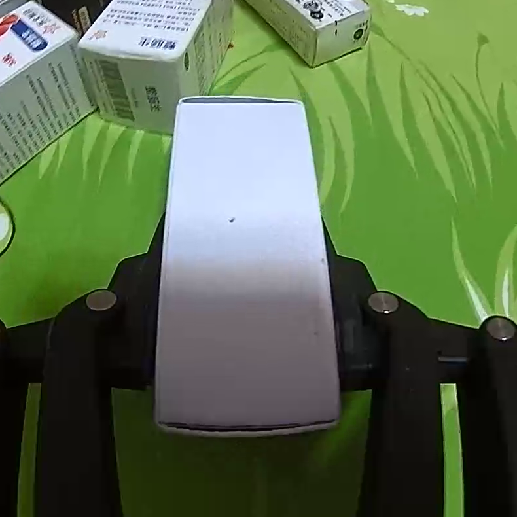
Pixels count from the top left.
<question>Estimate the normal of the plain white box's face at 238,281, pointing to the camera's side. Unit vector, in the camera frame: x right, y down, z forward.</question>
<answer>(0.04, -0.35, -0.93)</answer>
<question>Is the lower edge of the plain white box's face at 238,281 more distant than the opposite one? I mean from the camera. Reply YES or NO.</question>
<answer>NO</answer>
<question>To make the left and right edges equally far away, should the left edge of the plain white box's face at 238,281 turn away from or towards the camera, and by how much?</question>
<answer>0°</answer>
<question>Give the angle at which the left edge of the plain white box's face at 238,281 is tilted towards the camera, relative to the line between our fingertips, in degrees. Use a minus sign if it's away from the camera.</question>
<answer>-1</answer>
